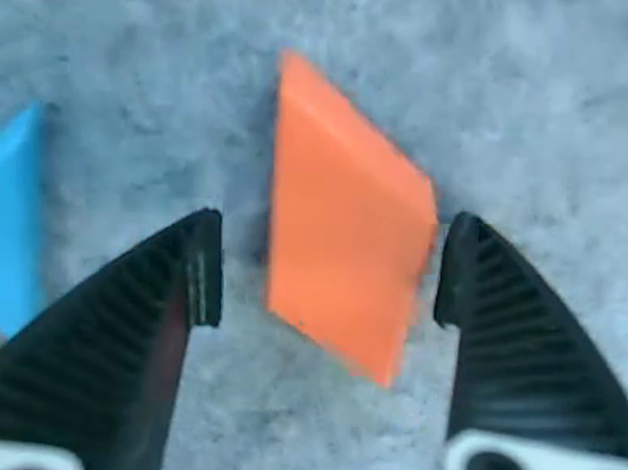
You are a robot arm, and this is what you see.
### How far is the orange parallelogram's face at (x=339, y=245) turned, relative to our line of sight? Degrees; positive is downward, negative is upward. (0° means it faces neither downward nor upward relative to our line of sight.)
41

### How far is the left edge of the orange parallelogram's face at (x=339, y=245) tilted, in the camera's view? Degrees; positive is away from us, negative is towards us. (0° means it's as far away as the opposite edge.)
-5

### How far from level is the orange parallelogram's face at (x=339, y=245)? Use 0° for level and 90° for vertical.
1°

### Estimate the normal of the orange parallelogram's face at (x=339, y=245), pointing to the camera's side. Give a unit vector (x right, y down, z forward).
x=0.03, y=0.64, z=-0.77

